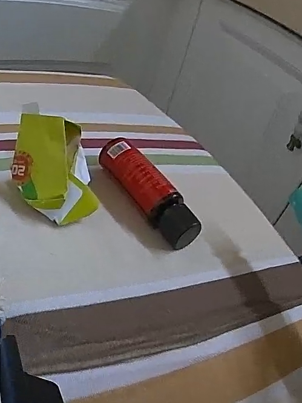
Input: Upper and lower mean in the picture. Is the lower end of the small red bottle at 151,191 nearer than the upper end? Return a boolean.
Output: true
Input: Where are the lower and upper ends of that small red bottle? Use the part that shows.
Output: 191,241 and 108,142
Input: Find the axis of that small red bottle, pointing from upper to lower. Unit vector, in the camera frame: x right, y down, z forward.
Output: [0.59, 0.70, -0.40]
